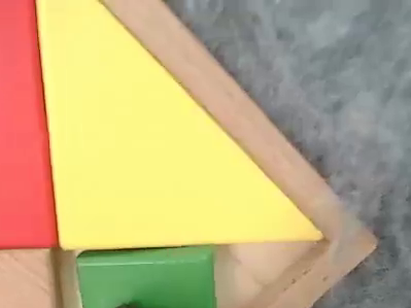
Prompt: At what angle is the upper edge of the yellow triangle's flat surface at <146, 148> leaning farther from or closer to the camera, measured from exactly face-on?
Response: closer by 6°

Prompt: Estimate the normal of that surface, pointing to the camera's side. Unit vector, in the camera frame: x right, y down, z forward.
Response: [0.17, 0.12, -0.98]

